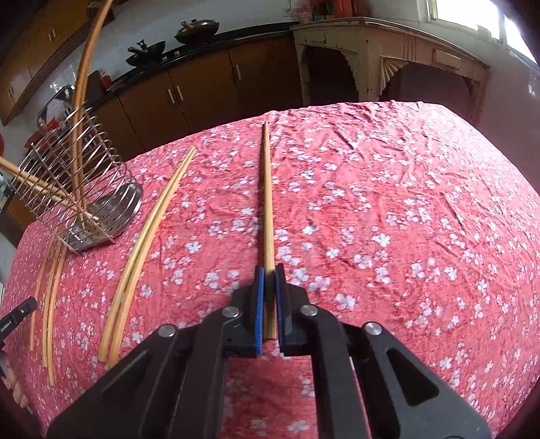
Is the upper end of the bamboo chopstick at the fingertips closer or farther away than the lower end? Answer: farther away
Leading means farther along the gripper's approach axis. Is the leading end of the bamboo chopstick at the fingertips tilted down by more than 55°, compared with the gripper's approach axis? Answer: no
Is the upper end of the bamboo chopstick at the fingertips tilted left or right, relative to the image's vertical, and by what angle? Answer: 1° left
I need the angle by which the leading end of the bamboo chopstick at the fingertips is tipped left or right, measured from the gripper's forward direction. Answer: 1° left
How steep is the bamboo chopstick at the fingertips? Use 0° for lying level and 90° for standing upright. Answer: 1°
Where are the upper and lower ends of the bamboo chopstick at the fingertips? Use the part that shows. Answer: column 266, row 121 and column 270, row 338
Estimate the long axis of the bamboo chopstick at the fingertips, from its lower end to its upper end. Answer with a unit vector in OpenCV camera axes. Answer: [-0.02, -0.76, 0.65]
